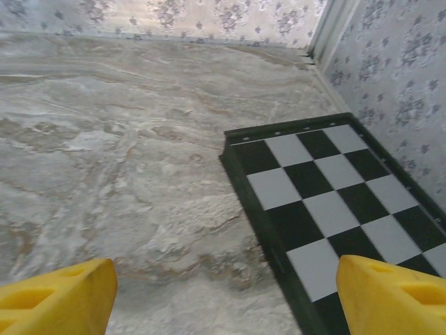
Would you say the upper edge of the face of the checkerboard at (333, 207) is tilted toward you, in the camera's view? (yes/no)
No.
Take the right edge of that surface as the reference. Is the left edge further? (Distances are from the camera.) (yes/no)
No.
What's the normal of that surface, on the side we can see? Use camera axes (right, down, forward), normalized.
x=0.15, y=-0.62, z=-0.77
